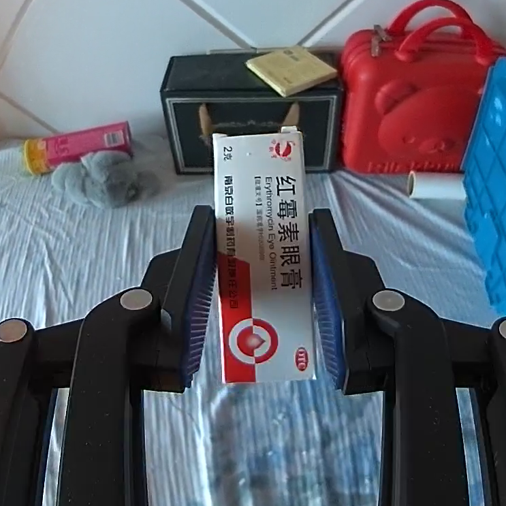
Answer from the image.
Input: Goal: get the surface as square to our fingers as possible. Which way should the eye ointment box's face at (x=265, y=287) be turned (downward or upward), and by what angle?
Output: turn it 35 deg downward
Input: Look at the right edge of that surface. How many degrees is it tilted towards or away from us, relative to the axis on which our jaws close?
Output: 0 deg
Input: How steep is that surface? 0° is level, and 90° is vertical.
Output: 33 deg
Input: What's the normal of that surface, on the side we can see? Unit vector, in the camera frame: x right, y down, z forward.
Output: (-0.02, 0.00, -1.00)
